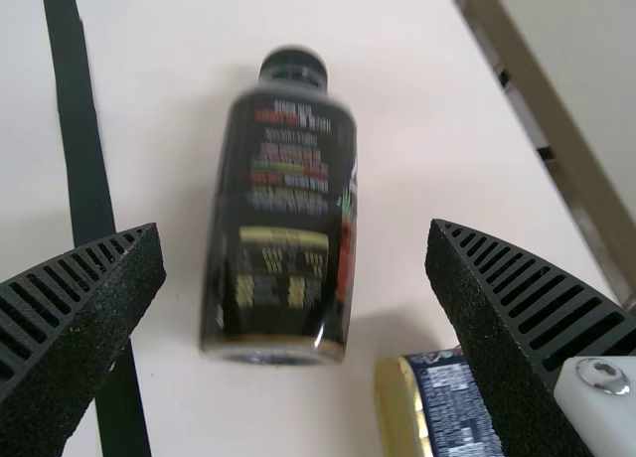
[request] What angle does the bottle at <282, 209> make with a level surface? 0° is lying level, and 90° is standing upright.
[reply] 1°.
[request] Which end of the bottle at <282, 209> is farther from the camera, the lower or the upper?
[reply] The upper end.
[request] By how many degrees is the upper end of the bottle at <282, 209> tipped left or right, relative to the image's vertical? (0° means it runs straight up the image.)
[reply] Right by 4°.
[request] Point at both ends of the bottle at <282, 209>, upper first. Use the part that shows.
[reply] <293, 47> and <273, 364>
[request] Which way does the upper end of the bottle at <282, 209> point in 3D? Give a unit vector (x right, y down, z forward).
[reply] [0.02, -0.91, 0.40]
